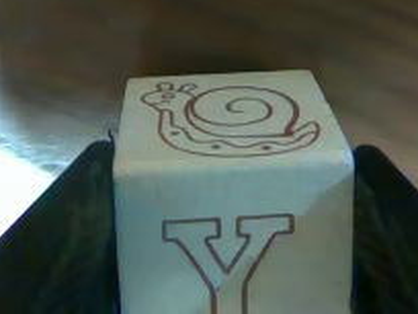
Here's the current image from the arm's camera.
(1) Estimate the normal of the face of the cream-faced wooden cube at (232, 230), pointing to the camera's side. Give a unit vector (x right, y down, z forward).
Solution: x=0.02, y=0.43, z=-0.90
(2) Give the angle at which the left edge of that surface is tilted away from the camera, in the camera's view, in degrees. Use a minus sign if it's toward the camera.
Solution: -3
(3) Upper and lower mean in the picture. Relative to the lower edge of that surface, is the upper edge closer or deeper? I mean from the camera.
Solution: Closer
